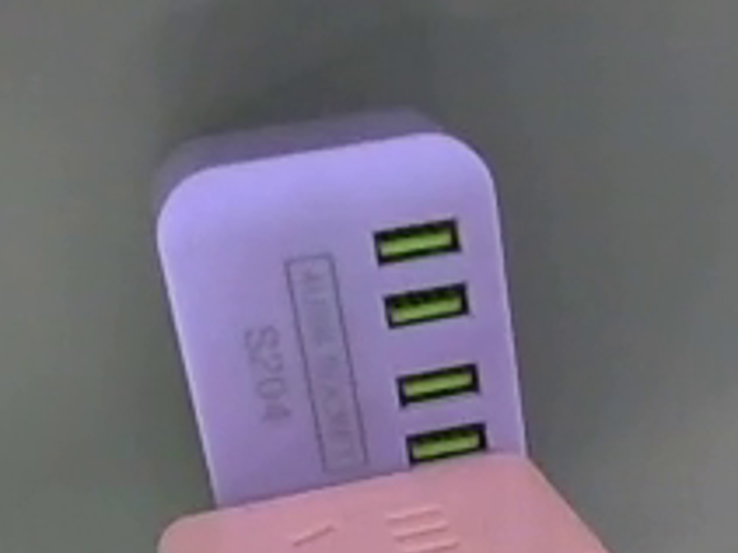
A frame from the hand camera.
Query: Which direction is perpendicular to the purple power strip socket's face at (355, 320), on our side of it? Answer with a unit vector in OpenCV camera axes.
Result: x=0.15, y=0.20, z=-0.97
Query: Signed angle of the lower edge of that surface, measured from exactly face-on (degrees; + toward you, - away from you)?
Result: -13
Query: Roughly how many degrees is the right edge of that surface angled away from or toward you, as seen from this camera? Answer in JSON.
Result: {"direction": "away", "degrees": 8}
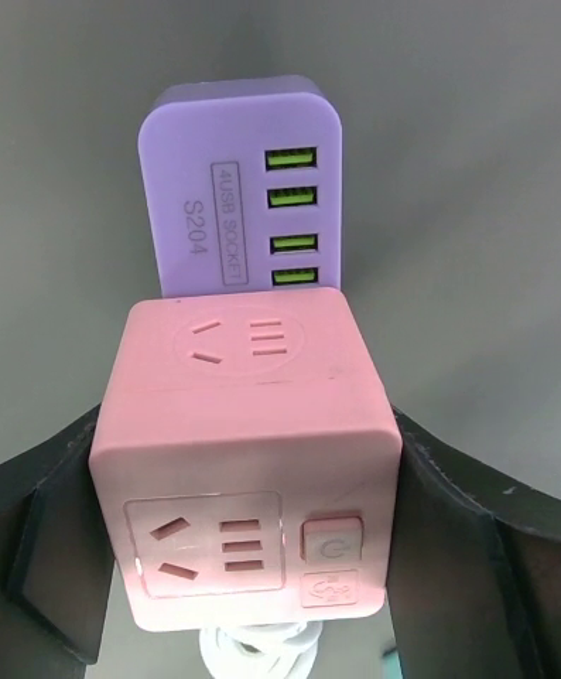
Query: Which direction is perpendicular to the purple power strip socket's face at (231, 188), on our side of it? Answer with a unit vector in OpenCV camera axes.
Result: x=0.10, y=0.50, z=-0.86
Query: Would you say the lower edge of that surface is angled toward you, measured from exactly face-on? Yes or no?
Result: no
